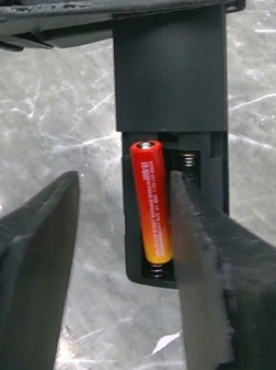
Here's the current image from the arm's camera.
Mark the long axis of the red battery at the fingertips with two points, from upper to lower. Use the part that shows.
(146, 140) and (159, 265)
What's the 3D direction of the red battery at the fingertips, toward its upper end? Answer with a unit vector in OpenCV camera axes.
[-0.11, -0.96, -0.25]
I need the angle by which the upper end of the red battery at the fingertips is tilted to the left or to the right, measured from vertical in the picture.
6 deg to the left
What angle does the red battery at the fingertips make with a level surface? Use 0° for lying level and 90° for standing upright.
33 deg
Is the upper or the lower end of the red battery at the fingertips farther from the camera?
the lower end
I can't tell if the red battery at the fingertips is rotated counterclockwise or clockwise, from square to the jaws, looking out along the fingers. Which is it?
counterclockwise
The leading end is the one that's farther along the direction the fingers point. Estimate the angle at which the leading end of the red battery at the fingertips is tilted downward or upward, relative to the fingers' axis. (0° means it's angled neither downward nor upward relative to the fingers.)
47 deg upward
